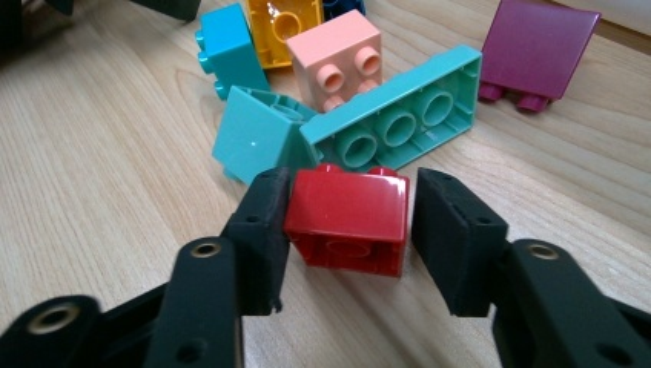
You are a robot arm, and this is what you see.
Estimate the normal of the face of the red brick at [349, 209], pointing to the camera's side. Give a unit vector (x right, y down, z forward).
x=-0.20, y=-0.48, z=-0.86
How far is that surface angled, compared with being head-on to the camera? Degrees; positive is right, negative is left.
-8
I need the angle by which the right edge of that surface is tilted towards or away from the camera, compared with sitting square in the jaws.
Towards by 12 degrees.
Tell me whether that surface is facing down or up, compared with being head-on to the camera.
Up.
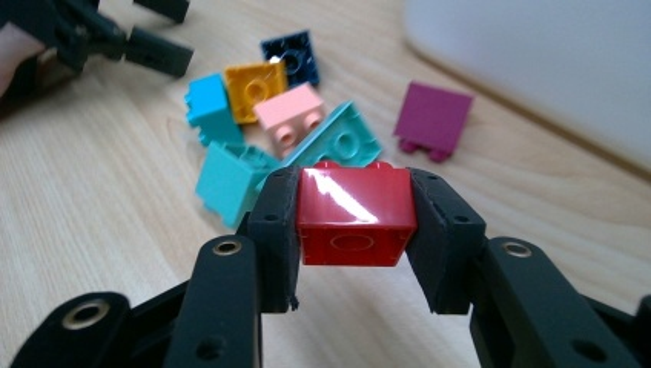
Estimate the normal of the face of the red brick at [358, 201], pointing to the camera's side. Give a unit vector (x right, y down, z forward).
x=0.01, y=-0.53, z=-0.85
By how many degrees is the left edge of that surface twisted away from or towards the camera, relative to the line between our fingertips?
0 degrees.
